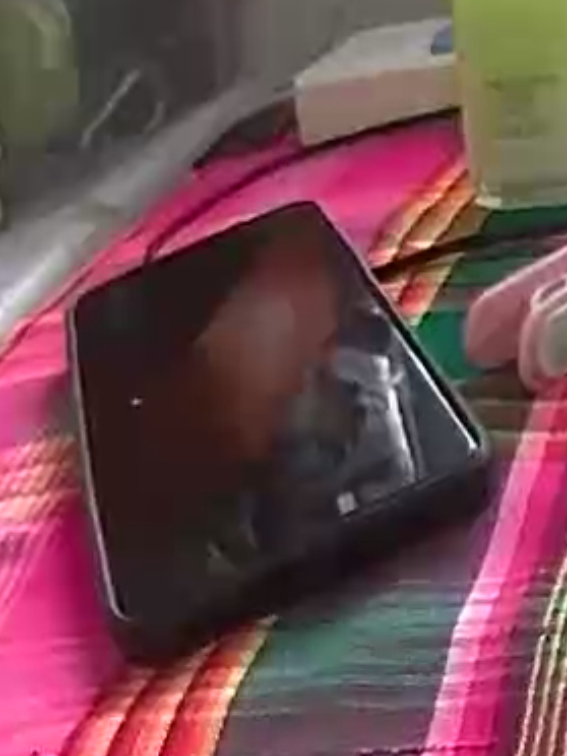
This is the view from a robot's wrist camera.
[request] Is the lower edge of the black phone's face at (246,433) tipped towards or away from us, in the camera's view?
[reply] towards
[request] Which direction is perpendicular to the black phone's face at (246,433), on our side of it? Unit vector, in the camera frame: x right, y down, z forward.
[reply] (-0.28, -0.84, -0.47)
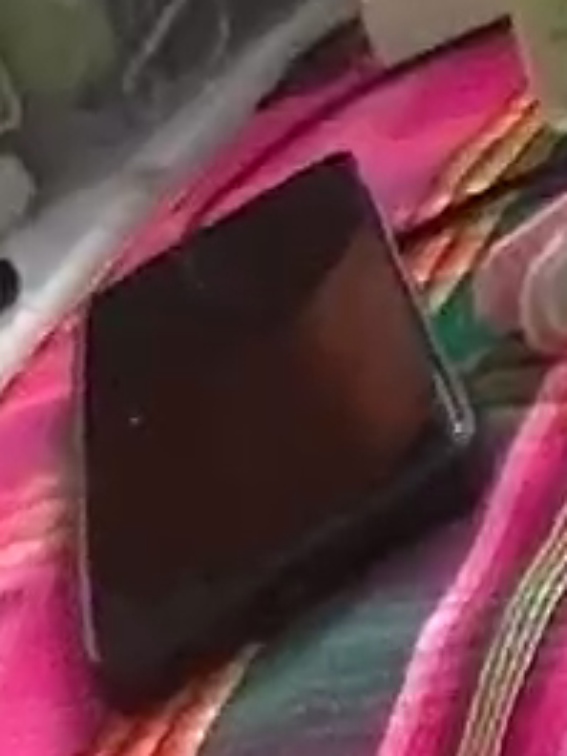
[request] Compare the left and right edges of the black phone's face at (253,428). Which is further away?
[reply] left
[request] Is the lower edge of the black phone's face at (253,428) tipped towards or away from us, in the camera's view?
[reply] towards
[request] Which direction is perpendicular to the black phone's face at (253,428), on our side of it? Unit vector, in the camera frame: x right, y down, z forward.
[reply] (-0.44, -0.80, -0.41)
